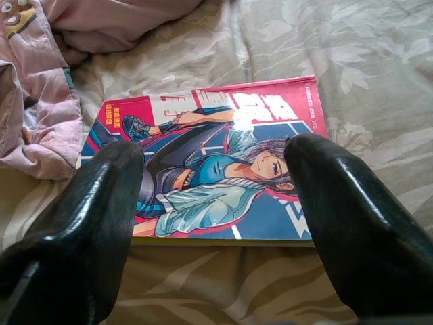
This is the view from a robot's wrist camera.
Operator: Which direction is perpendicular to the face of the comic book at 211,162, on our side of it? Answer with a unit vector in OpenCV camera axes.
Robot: (-0.19, -0.61, -0.77)
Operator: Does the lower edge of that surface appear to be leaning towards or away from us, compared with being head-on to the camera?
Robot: Towards us
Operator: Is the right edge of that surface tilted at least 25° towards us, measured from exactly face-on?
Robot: No
